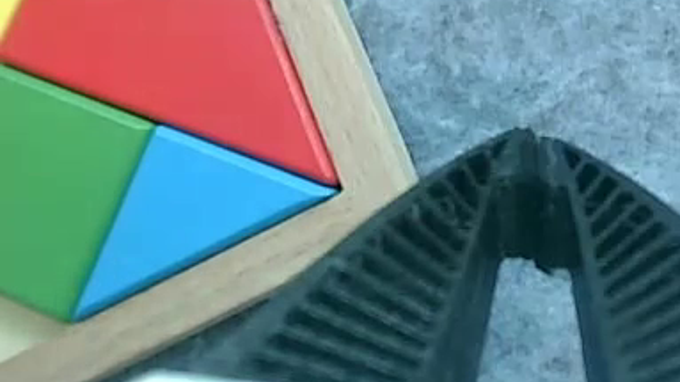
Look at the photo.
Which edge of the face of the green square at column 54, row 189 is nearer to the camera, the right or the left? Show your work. Normal (right, down, forward): (-0.34, 0.01, -0.94)
Result: The right edge
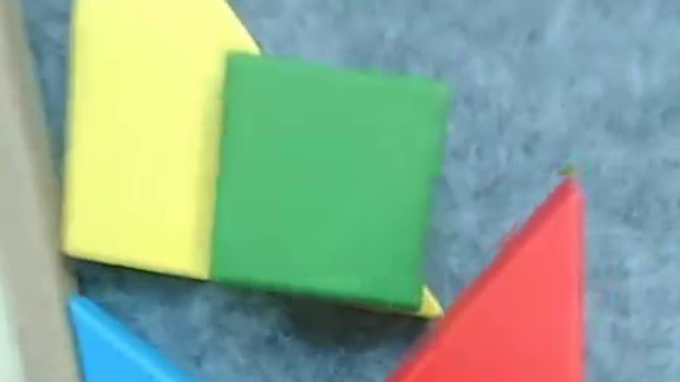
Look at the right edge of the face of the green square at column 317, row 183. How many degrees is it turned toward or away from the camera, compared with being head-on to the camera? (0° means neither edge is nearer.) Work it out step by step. Normal (right, down, forward): (-0.09, -0.04, -0.99)
Result: 7 deg toward the camera
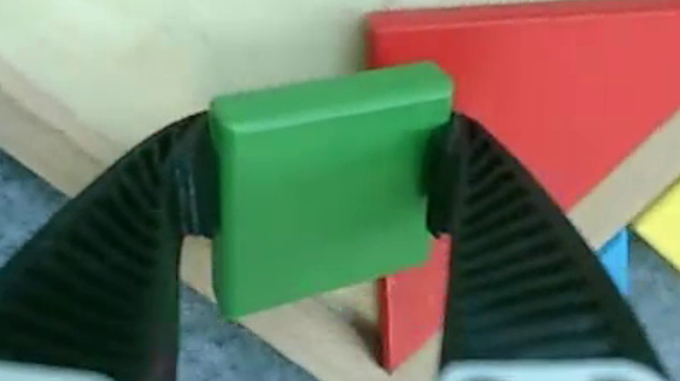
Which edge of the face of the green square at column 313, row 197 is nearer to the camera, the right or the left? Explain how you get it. Normal (right, down, forward): (0.33, 0.59, -0.74)
Result: The left edge
